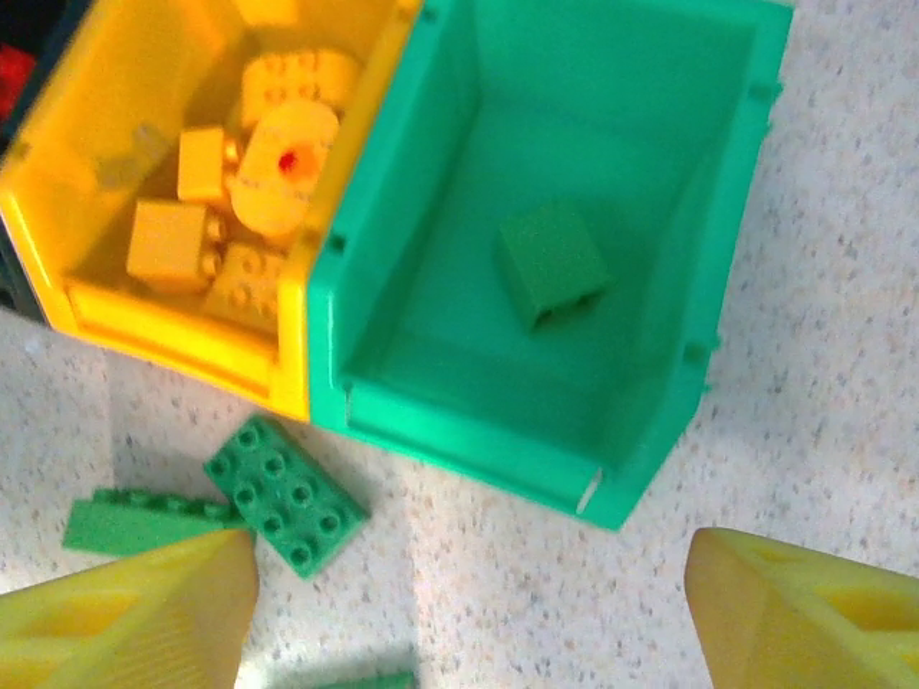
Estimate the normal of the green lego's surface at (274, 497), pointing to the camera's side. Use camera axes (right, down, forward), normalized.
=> (-0.11, -0.22, -0.97)
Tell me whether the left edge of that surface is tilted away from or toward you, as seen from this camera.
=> away
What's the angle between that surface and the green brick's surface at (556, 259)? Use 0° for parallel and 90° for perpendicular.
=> 5 degrees
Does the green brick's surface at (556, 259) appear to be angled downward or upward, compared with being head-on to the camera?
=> up
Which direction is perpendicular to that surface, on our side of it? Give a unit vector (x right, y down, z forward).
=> (-0.07, -0.28, -0.96)
